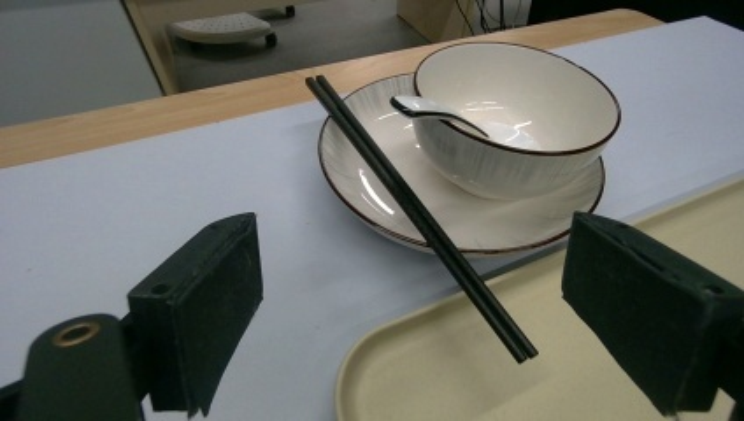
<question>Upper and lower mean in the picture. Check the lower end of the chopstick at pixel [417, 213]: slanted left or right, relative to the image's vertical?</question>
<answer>right</answer>
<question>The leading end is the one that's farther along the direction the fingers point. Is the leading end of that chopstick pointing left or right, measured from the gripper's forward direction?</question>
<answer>left</answer>
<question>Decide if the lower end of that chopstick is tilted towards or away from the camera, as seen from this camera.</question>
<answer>towards</answer>
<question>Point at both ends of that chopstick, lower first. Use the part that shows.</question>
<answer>[529, 360] and [311, 75]</answer>
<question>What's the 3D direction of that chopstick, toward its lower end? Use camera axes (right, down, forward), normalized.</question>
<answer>[0.47, 0.69, -0.56]</answer>
